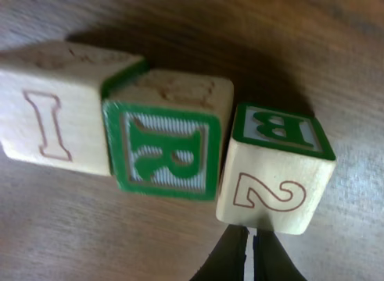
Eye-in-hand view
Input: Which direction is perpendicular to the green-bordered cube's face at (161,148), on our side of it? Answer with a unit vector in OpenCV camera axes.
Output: (-0.23, 0.50, -0.84)
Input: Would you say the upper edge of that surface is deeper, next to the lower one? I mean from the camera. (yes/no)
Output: No
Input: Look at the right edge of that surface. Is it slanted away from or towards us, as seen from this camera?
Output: Towards
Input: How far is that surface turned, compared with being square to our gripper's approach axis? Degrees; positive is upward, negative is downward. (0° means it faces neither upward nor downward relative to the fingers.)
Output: -5
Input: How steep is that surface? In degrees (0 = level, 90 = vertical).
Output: 1°
